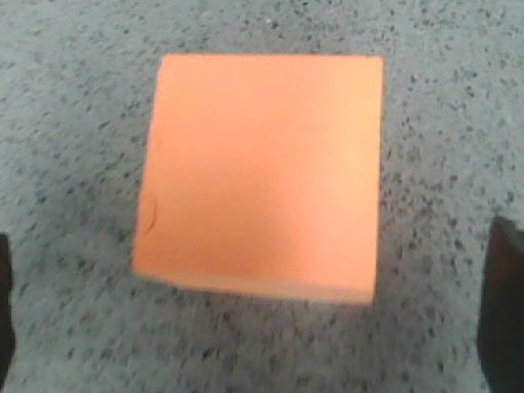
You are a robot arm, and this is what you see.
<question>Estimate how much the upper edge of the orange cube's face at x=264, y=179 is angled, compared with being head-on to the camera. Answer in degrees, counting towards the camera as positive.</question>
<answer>-14</answer>
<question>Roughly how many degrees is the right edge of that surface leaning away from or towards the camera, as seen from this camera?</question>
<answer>Towards by 8°</answer>
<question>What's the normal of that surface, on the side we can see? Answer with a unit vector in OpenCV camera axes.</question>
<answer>(-0.14, -0.22, -0.97)</answer>
